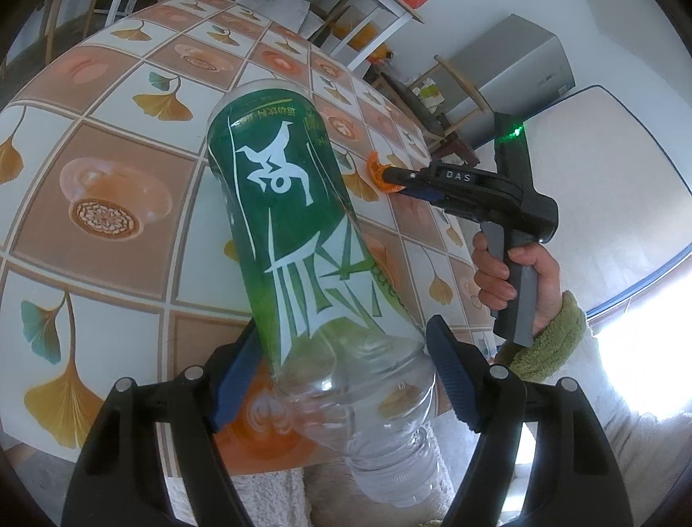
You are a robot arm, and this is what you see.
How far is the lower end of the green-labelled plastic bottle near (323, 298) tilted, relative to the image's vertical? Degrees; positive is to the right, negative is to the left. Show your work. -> Ends: lower (412, 505); upper (252, 82)
Result: 21
